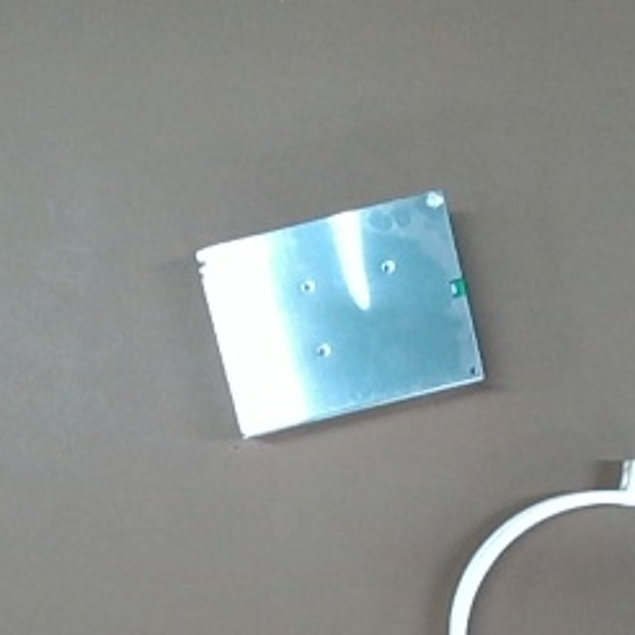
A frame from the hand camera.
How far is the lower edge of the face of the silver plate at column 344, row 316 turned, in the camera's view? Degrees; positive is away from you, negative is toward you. -6
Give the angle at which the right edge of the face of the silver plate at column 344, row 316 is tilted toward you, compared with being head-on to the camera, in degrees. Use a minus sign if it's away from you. 1
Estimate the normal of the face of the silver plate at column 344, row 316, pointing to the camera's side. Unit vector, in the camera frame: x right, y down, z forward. [-0.04, -0.11, -0.99]
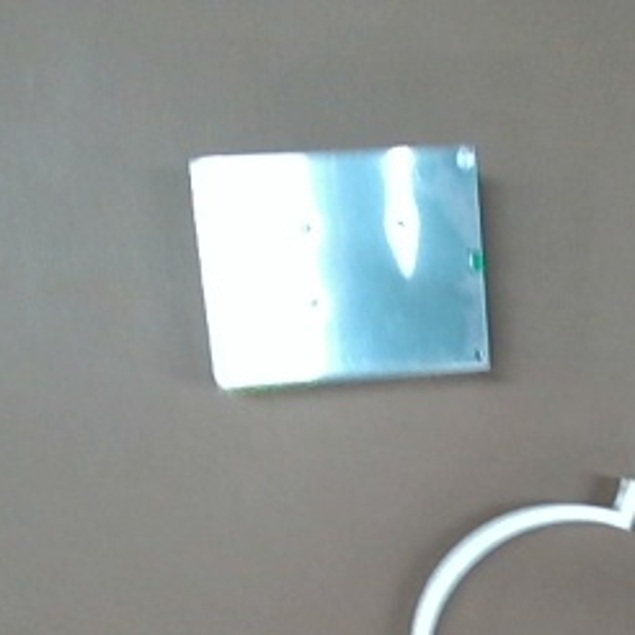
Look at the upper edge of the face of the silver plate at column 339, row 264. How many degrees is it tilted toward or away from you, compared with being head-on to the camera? away by 7°
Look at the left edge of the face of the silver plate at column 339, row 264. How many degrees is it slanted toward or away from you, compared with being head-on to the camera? away by 3°
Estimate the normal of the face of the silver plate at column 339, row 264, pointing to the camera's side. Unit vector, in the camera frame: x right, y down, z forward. [-0.07, -0.07, -1.00]
